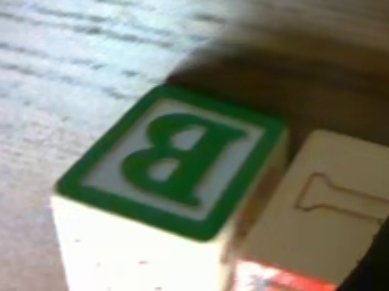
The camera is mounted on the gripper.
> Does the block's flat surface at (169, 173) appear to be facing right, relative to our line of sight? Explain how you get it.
Normal (right, down, forward): [-0.12, -0.66, -0.74]
Result: no
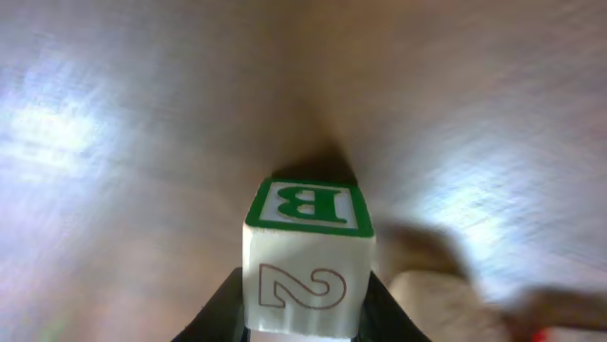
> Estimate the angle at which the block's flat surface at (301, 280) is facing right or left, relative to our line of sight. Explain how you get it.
Normal (right, down, forward): [-0.02, 0.29, -0.96]
Result: left by 2 deg
